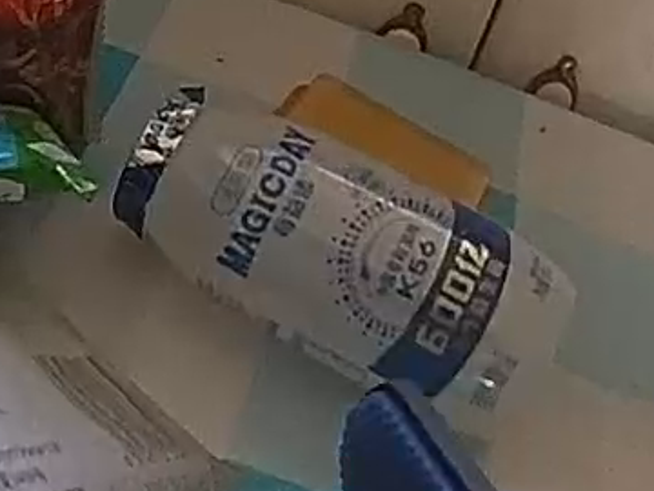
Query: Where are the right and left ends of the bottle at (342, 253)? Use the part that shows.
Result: (547, 362) and (135, 144)
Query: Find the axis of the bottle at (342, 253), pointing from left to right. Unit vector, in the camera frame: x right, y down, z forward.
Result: x=0.88, y=0.46, z=-0.10
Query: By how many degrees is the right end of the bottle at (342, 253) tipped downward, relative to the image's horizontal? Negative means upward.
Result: 28
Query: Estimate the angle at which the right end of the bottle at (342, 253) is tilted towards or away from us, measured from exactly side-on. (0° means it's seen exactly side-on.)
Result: 5° towards us
